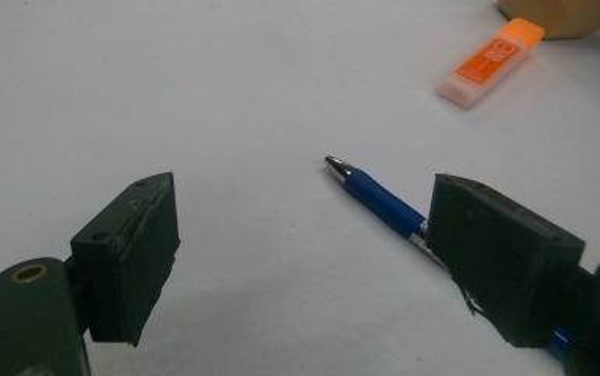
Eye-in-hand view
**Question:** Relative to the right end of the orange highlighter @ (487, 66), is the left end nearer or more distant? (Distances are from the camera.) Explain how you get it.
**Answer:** Ends: left (446, 101); right (538, 24)
Axis, right to left (right, down, forward): [-0.70, 0.54, -0.46]
Result: Nearer.

